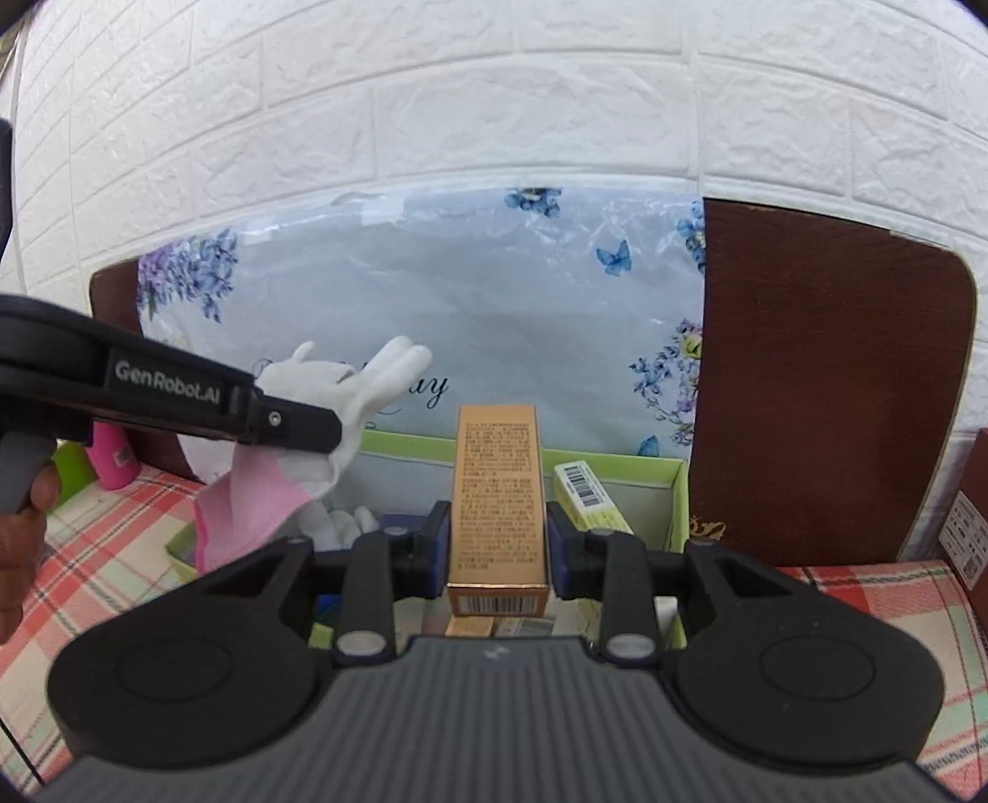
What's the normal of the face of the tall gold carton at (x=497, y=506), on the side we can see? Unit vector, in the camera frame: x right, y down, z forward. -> x=-0.01, y=-0.75, z=-0.66
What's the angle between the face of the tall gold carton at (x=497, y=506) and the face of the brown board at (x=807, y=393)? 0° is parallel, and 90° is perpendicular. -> 74°
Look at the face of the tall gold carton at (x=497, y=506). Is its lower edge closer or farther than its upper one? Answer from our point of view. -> closer
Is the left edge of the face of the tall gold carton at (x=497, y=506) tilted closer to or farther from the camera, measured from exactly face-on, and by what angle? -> 0°
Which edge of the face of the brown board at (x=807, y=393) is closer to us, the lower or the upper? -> upper
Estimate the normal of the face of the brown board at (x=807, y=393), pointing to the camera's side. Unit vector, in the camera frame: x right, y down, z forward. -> x=-0.27, y=0.40, z=-0.88
